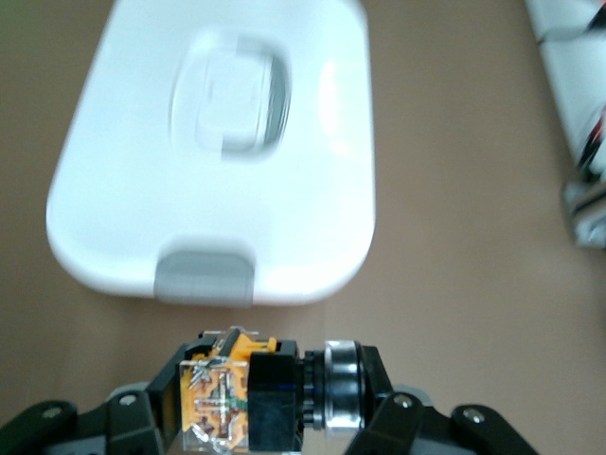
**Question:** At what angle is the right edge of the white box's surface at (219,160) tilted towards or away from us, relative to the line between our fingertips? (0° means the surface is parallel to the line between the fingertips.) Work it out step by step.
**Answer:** Normal (right, down, forward): [0.09, -0.40, -0.91]
Line between the fingertips: [1.00, -0.01, 0.00]
Result: Away by 5 degrees

